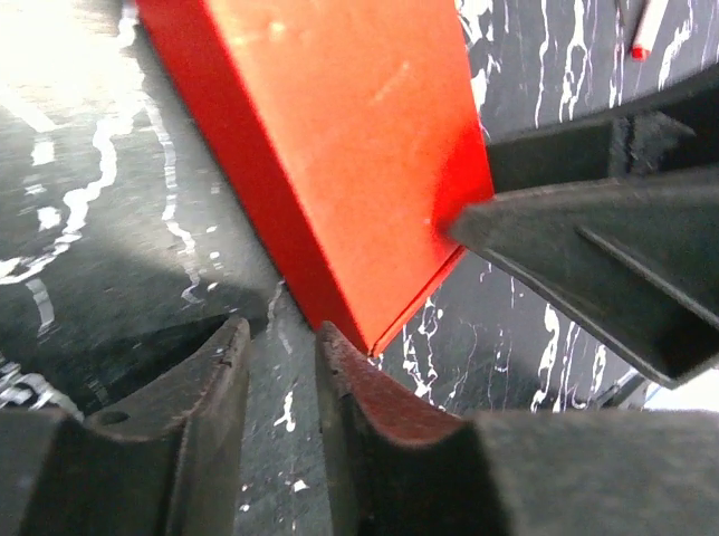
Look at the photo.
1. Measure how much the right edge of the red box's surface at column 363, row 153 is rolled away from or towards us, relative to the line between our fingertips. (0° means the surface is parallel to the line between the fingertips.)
Away by 38 degrees.
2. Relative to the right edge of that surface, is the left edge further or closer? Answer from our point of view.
Closer.
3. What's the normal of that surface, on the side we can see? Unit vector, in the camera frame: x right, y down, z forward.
[0.72, 0.22, -0.66]
